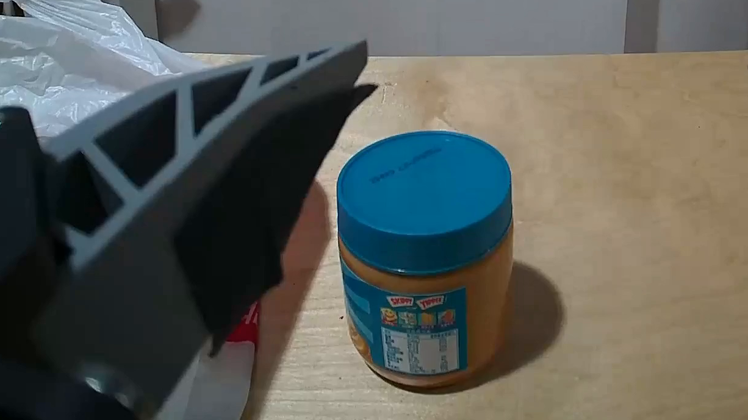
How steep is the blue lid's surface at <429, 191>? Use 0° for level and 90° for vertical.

2 degrees

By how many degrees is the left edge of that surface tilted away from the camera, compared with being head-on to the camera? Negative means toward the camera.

3

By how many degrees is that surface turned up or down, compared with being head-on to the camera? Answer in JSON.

{"direction": "up", "degrees": 52}

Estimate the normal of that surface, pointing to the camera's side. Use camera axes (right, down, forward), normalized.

[-0.07, -0.77, -0.63]

